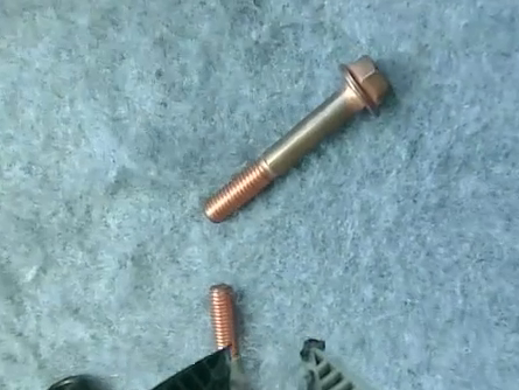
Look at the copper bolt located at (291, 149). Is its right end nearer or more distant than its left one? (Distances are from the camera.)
Nearer
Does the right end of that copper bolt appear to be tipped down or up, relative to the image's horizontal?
Up
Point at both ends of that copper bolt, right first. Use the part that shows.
(382, 73) and (207, 217)
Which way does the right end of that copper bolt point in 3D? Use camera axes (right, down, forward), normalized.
[0.75, -0.59, -0.28]
